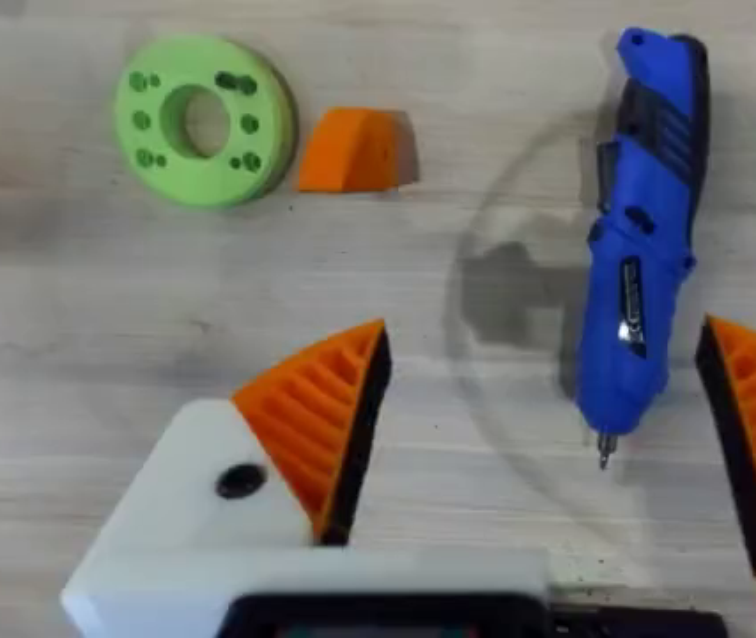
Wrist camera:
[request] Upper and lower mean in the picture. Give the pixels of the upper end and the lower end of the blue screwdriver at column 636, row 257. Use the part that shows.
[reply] column 674, row 31 and column 601, row 468
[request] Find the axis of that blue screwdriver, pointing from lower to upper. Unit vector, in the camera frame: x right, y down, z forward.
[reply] (0.10, -0.97, -0.20)
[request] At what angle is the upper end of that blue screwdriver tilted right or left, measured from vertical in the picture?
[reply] 10° right
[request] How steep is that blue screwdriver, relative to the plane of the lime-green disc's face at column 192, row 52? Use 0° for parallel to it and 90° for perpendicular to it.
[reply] 3°
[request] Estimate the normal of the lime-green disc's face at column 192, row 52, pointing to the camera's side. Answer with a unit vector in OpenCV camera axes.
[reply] (-0.28, 0.21, -0.94)
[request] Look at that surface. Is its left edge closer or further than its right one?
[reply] further
